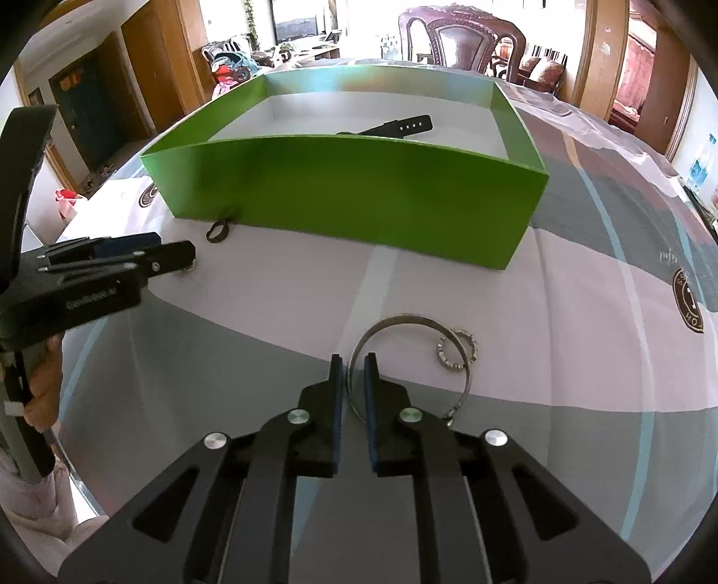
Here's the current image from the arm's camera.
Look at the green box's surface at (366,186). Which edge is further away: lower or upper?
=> the lower edge
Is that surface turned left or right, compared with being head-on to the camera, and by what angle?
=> left by 18 degrees
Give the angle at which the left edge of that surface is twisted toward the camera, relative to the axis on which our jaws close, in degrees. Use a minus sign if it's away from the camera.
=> -16
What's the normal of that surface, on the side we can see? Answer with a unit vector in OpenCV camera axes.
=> [-0.27, 0.82, -0.50]
